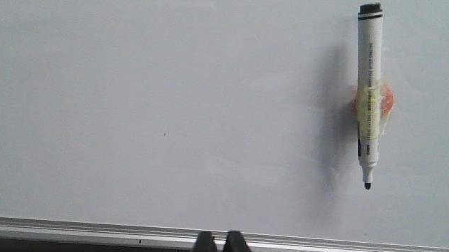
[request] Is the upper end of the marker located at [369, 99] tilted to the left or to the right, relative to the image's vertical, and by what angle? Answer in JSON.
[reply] {"direction": "right", "degrees": 1}
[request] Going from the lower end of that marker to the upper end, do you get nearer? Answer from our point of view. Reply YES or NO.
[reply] YES
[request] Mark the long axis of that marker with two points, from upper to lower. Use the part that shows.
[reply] [370, 3] and [367, 189]
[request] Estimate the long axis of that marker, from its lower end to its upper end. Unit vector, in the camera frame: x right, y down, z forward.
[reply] [-0.13, -0.96, -0.26]
